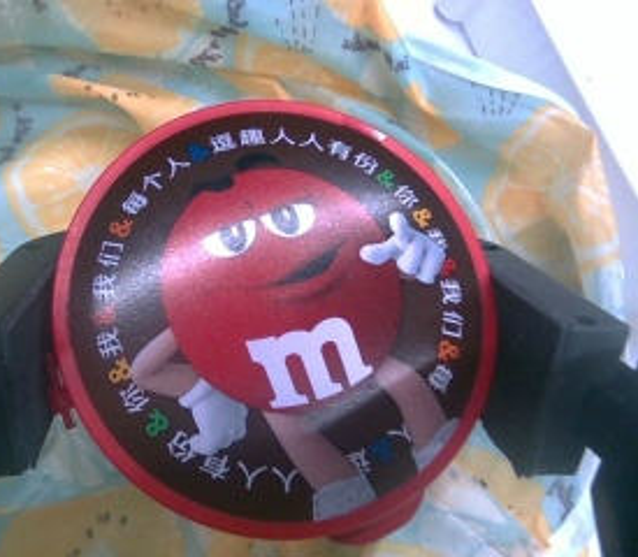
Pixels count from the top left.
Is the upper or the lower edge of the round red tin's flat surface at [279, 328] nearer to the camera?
Lower

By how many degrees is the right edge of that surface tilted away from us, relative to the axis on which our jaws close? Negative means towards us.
3

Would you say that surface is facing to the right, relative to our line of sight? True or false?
True

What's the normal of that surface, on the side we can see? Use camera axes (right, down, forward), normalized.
[0.23, -0.24, -0.94]

